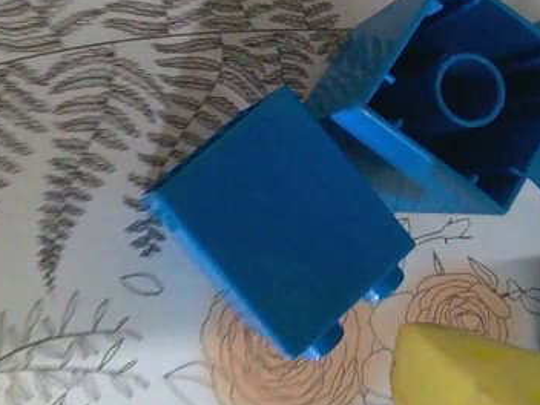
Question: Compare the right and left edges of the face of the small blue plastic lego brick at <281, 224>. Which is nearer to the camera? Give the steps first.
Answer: Normal (right, down, forward): [0.27, 0.00, -0.96]
Result: Left

